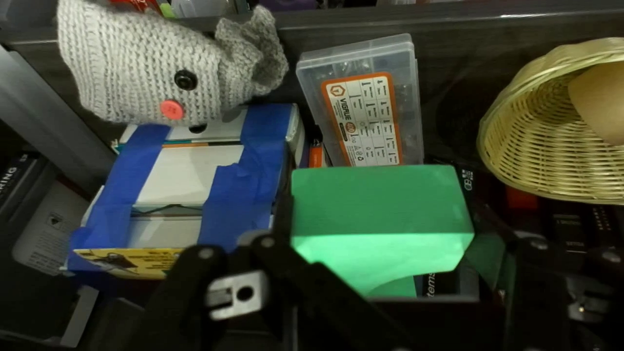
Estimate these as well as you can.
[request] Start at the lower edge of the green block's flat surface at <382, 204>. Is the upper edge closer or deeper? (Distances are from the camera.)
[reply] deeper
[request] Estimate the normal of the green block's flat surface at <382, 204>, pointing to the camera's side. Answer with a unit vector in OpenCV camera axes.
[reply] (-0.03, -0.66, -0.75)
